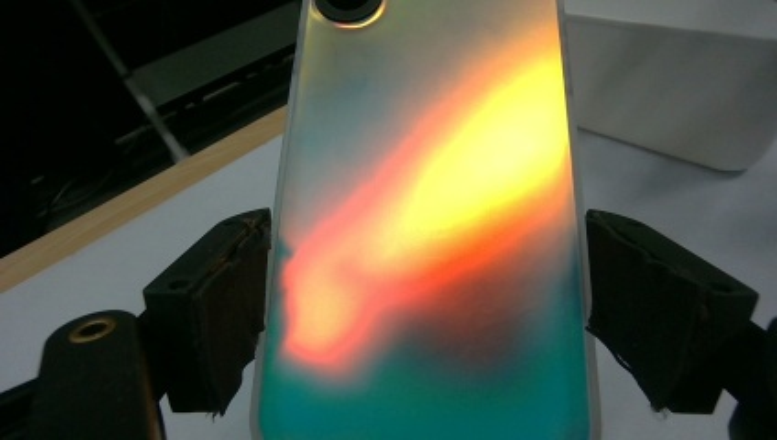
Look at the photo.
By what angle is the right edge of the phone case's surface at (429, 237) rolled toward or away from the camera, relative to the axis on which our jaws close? 0 degrees.
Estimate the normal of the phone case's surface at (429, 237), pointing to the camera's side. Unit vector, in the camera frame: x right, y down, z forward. [-0.01, -0.16, -0.99]
